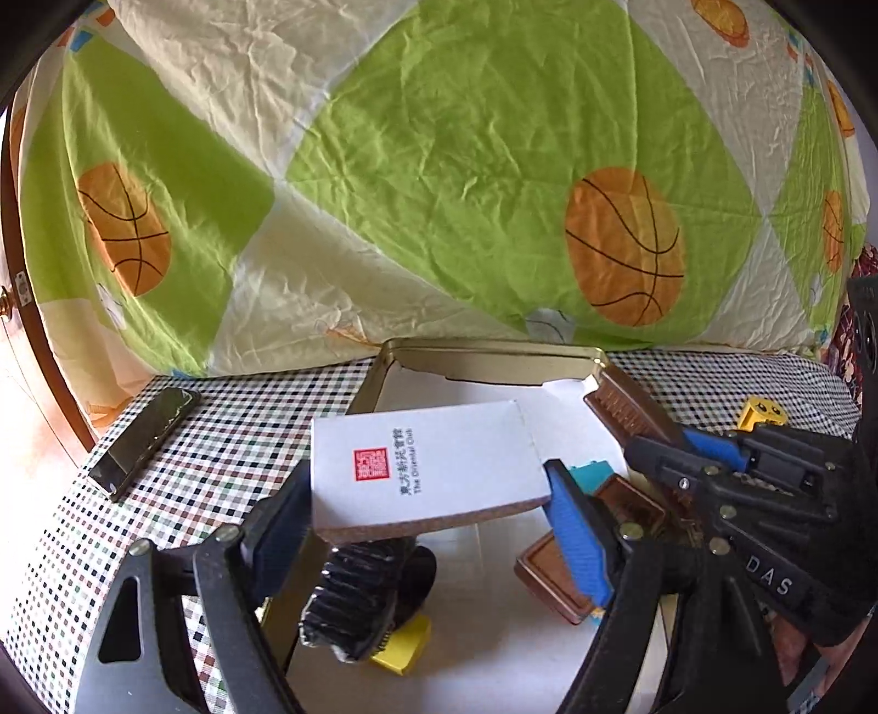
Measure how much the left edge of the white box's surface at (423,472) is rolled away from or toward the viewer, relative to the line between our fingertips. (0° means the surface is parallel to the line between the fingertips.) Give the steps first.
Normal (right, down, forward): [0.09, -0.64, -0.77]
Line between the fingertips: [1.00, 0.01, 0.04]
Result: Toward by 3°.

